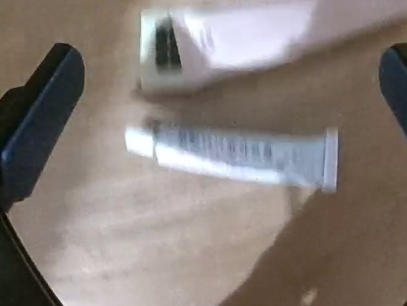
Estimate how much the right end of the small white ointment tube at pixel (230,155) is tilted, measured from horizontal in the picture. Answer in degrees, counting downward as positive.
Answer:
8
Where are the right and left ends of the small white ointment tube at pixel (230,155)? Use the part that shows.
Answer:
(338,164) and (124,136)
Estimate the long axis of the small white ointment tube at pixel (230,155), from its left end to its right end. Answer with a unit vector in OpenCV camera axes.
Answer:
[0.99, 0.16, -0.04]
